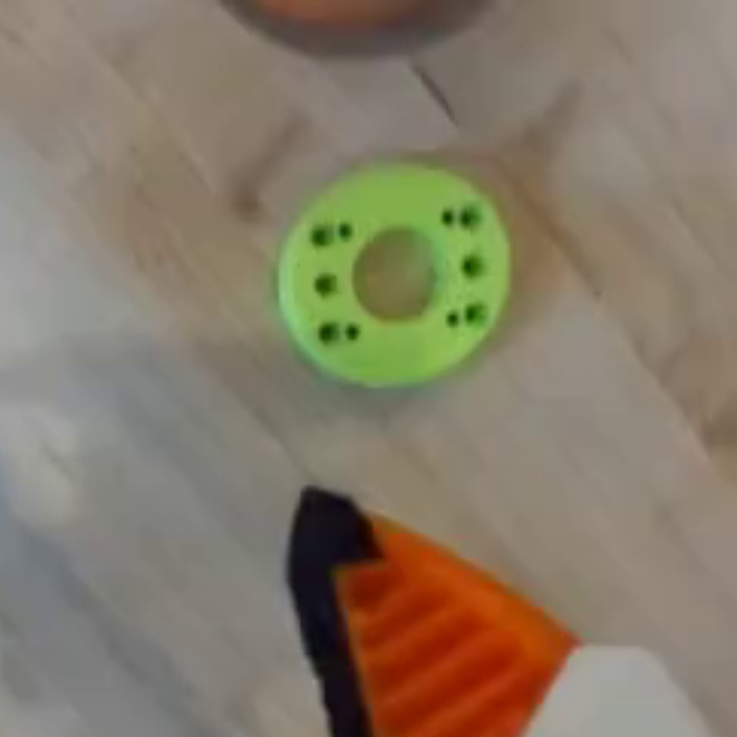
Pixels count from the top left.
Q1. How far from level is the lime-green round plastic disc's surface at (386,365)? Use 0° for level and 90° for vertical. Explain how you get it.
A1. Normal (right, down, forward): x=0.28, y=0.00, z=-0.96
Up: x=0.28, y=0.00, z=-0.96
Result: 1°

